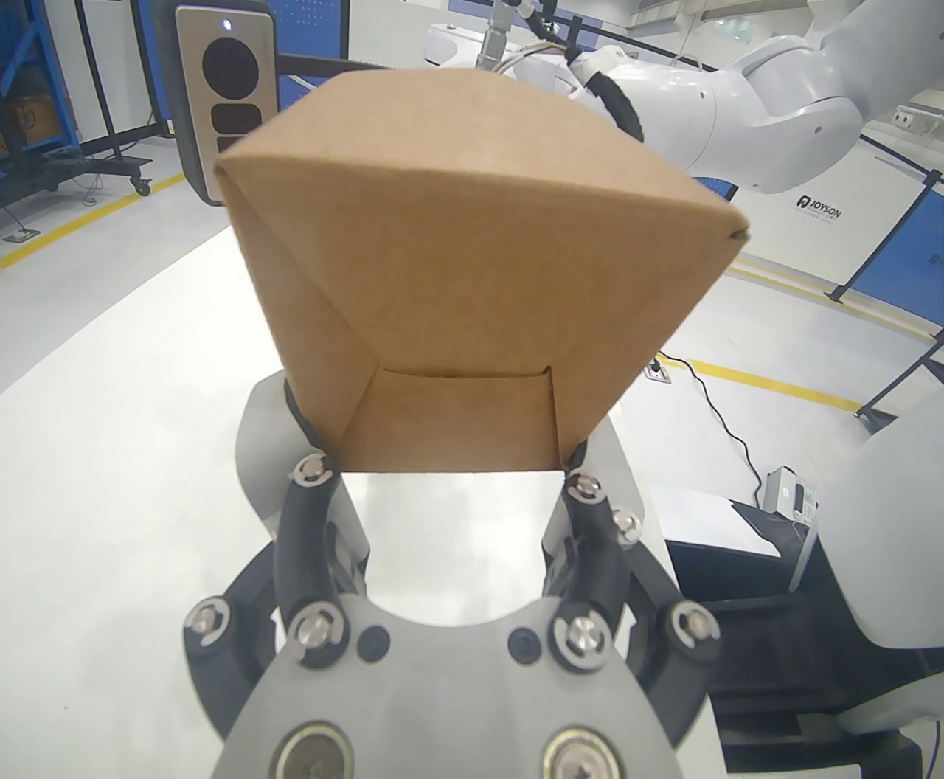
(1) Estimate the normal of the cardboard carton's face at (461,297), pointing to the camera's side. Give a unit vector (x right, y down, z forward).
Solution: (0.05, 0.75, -0.66)
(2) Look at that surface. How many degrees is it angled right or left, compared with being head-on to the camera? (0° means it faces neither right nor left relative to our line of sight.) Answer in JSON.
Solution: {"direction": "right", "degrees": 2}
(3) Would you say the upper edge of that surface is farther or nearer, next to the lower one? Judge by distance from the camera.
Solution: nearer
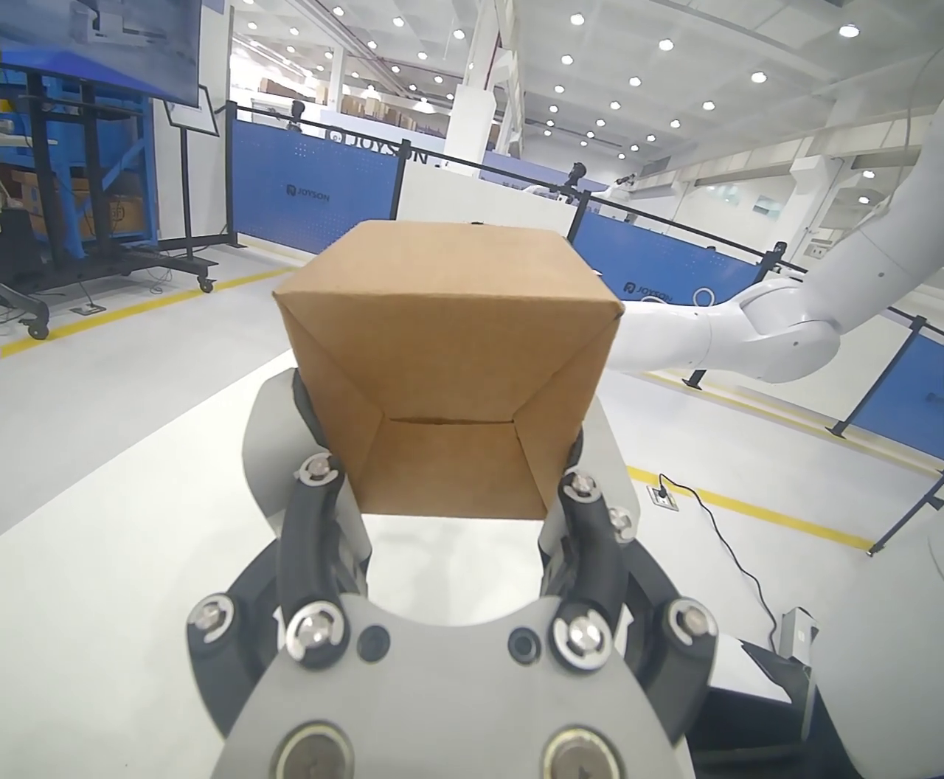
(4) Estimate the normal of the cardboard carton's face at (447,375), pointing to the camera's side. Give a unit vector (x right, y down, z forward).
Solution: (0.00, 0.60, -0.80)
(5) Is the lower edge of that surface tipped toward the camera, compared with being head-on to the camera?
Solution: nope
